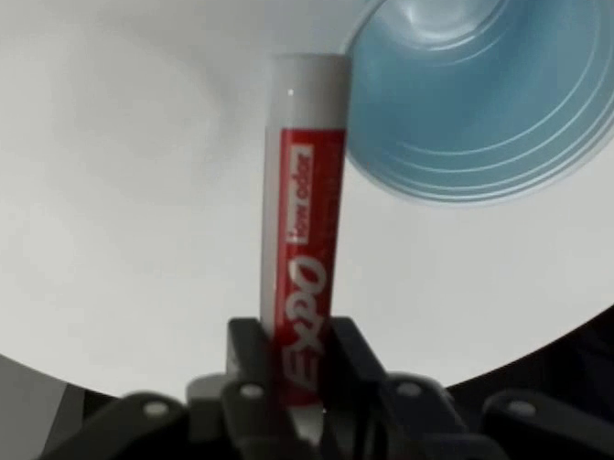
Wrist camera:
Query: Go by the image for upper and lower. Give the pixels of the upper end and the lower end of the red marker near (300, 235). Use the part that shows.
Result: (309, 54) and (292, 407)
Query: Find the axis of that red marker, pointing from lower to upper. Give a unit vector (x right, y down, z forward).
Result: x=0.04, y=-0.98, z=-0.22
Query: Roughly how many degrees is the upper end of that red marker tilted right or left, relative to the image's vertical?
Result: 3 degrees right
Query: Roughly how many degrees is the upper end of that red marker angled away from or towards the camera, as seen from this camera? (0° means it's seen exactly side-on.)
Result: 14 degrees towards the camera
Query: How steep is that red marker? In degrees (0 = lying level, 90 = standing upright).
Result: 25 degrees
